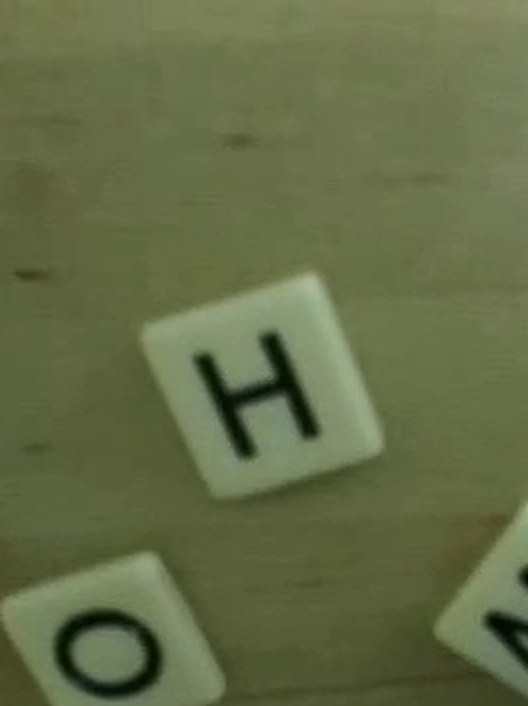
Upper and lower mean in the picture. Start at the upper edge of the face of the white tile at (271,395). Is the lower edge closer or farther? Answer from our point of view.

Farther.

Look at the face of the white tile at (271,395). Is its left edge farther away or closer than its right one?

Farther away.

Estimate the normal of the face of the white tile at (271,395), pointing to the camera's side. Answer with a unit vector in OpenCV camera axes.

[-0.19, 0.29, -0.94]

